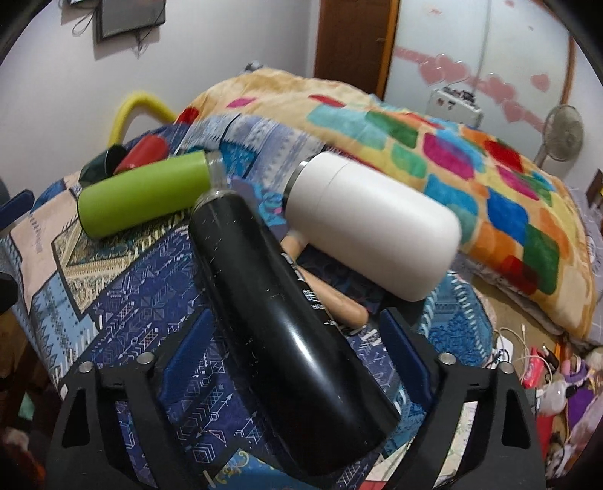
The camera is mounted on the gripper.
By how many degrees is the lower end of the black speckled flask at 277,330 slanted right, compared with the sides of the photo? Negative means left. 30
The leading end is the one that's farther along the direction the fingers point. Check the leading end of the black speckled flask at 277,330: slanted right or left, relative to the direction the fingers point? Left
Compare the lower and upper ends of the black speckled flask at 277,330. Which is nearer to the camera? The lower end
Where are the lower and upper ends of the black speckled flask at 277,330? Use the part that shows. 360,457 and 208,192
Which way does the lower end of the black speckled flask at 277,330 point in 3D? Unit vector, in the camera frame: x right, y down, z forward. (0.51, 0.69, -0.51)
